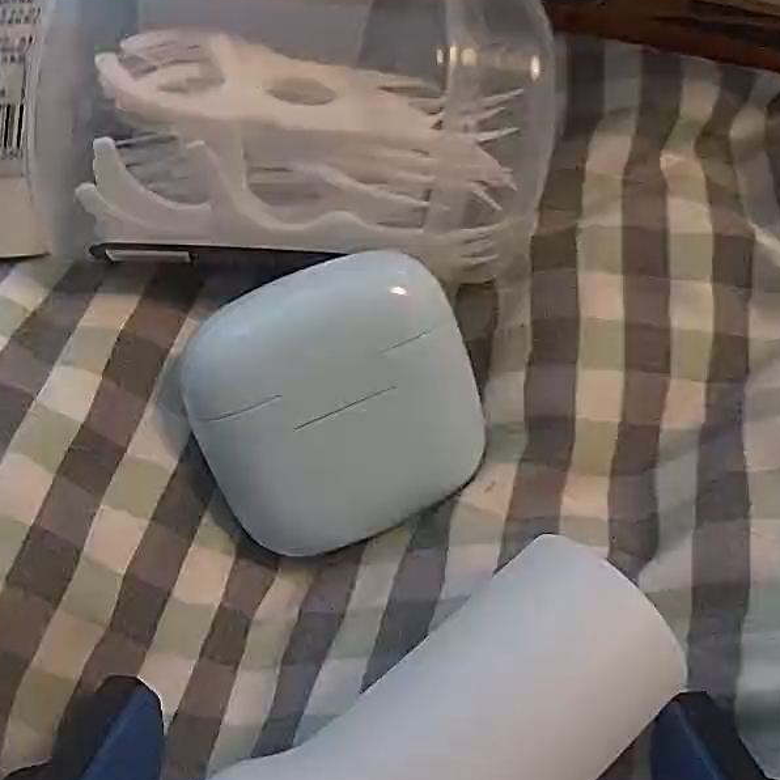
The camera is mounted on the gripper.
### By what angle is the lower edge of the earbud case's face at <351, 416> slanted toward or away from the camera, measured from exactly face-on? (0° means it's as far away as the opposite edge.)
Away by 4 deg

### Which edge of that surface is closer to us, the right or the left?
Left

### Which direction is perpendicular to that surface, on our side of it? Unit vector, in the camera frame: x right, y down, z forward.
(0.19, 0.03, -0.98)

